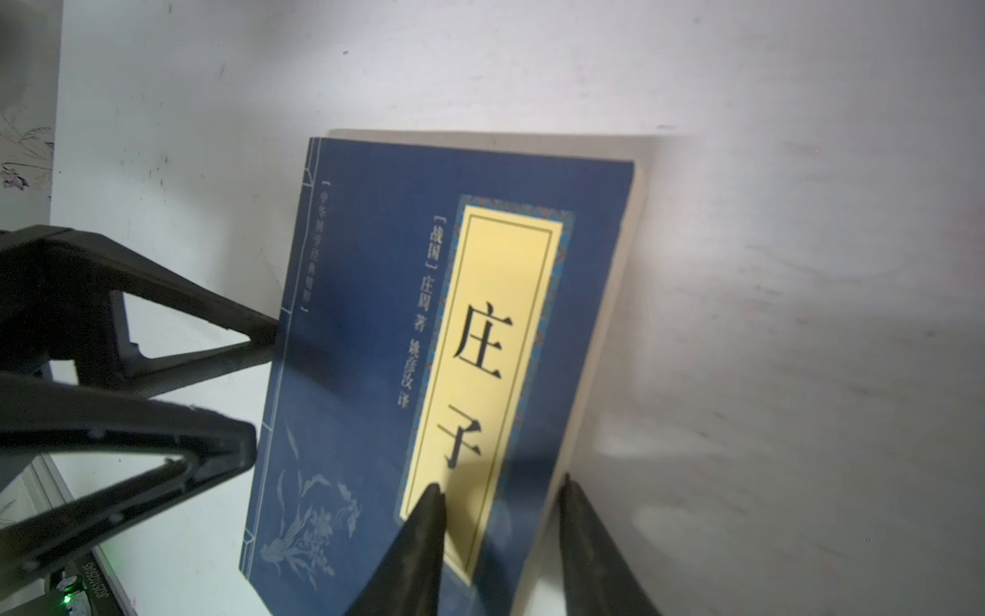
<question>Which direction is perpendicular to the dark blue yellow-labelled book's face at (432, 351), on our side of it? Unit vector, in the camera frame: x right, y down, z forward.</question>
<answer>(-0.52, -0.02, -0.85)</answer>
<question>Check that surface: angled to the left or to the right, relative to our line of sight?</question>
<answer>To the left.</answer>
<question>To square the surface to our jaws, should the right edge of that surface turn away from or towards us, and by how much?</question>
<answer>Turn it away from us by 32 degrees.</answer>
